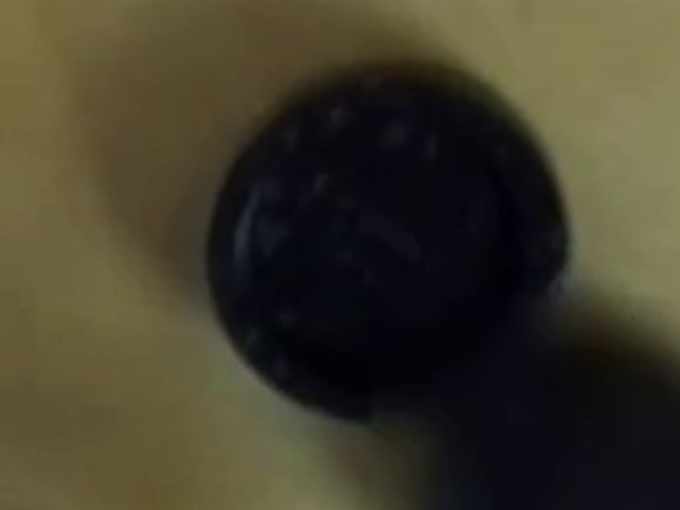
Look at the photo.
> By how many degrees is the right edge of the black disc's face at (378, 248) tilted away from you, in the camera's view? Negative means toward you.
-2
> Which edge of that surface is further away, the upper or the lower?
The lower edge.
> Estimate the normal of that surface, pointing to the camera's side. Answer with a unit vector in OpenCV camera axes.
[-0.05, 0.32, -0.95]
